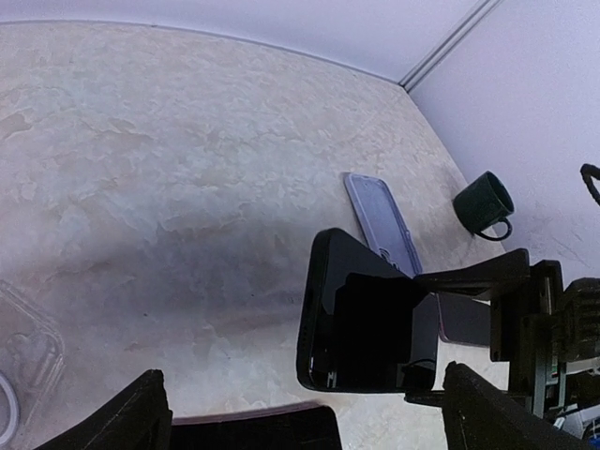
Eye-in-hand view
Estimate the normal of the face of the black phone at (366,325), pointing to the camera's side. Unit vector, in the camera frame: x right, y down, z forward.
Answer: x=0.74, y=-0.16, z=-0.65
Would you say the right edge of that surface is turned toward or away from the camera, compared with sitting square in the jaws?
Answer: away
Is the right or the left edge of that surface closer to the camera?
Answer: left
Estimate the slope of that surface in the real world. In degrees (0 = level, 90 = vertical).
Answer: 24°
